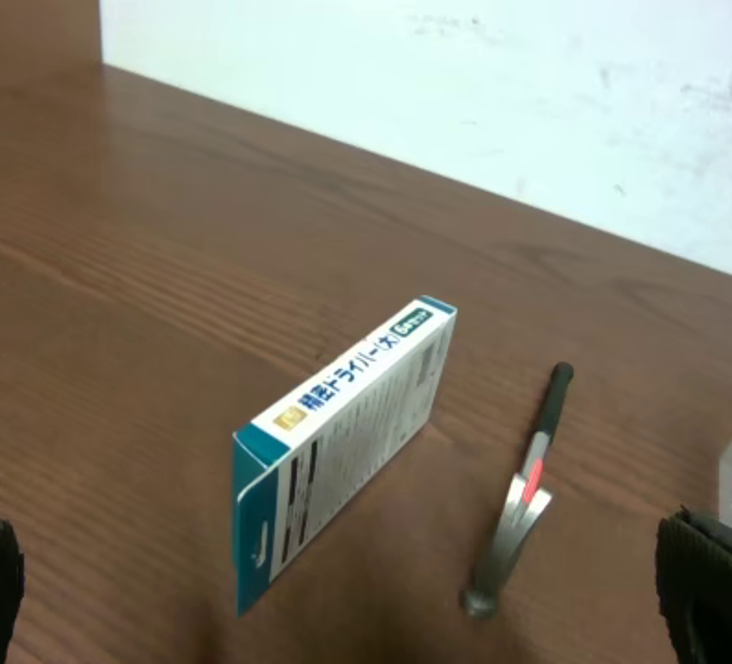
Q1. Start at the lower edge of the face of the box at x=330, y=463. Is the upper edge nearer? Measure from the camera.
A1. Yep.

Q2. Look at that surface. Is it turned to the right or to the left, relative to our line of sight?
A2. Right.

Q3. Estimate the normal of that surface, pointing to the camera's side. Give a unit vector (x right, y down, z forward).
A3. (0.81, 0.42, -0.41)

